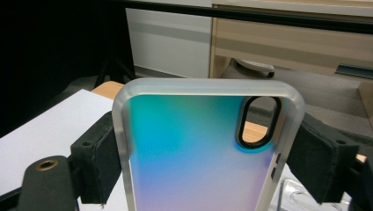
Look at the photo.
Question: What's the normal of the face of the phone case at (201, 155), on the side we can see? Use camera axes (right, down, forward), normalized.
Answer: [0.07, 0.44, -0.90]

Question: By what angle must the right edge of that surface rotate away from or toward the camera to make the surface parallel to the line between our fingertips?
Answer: Turn it 4° toward the camera.

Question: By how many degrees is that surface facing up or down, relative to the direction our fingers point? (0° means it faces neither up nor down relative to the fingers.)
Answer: 8° down.

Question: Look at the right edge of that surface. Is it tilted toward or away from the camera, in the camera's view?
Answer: Away from the camera.

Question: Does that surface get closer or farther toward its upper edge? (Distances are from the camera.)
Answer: Closer.

